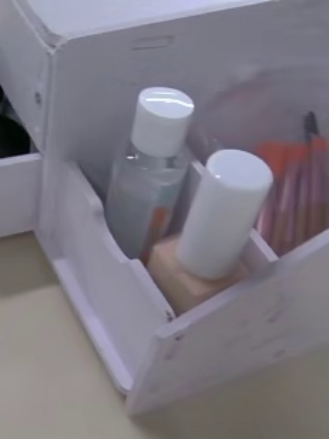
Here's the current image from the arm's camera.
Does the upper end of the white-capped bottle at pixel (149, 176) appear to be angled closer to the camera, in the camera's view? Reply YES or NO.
YES

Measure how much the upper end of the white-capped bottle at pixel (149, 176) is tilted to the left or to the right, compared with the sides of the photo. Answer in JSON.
{"direction": "right", "degrees": 16}

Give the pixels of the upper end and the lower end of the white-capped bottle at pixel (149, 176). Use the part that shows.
(175, 89) and (126, 256)

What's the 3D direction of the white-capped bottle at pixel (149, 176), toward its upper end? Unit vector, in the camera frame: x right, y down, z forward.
x=0.27, y=-0.82, z=-0.51

